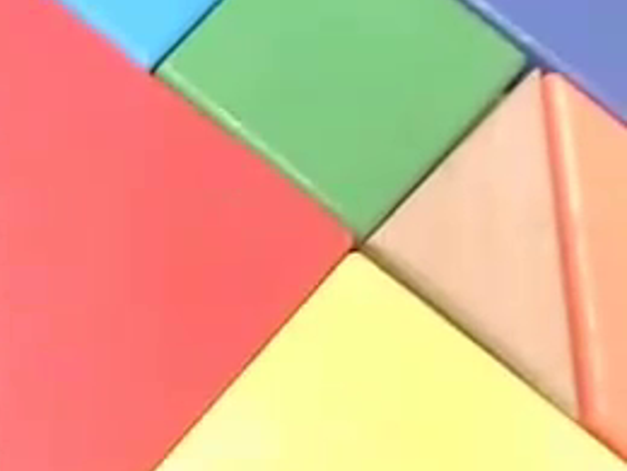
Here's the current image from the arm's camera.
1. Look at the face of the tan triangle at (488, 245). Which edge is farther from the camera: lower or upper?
upper
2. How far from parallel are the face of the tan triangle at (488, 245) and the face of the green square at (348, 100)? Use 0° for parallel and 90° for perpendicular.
1°
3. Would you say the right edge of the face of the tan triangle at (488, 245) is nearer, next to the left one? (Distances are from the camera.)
no
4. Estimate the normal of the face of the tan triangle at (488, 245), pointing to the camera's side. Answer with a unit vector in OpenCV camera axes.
[0.36, -0.41, -0.84]
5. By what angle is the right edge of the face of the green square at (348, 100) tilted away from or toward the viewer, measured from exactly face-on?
26° away
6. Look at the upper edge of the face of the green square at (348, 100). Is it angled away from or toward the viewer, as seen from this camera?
away
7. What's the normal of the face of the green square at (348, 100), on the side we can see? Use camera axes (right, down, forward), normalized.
[0.37, -0.41, -0.84]
